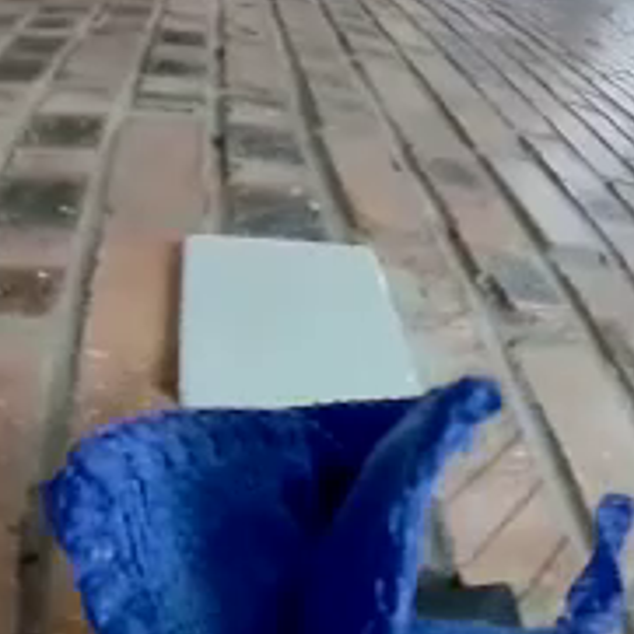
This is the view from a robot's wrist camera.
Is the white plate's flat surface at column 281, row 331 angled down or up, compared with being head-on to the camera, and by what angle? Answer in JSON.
{"direction": "up", "degrees": 44}
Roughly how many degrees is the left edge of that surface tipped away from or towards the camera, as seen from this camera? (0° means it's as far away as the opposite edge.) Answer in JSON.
{"direction": "towards", "degrees": 9}
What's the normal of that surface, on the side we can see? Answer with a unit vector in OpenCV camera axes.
[0.17, -0.70, -0.69]
